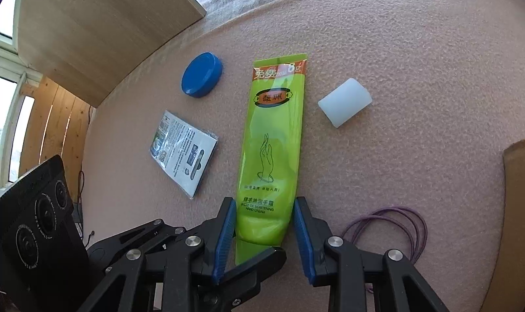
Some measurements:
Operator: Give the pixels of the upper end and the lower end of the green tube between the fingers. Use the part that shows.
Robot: x=278, y=50 and x=255, y=267
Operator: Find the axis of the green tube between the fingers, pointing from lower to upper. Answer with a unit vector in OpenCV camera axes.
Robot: x=0.11, y=-0.97, z=0.22
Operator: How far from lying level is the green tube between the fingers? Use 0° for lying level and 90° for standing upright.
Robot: 4 deg
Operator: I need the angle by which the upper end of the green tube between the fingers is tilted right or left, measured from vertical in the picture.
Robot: 6 deg right
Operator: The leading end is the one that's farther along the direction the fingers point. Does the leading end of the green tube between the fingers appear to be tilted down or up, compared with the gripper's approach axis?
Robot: up
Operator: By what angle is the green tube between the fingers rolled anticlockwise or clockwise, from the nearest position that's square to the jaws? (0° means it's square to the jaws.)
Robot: 7 deg clockwise
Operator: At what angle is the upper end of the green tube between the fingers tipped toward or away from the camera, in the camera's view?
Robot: 16 deg away from the camera
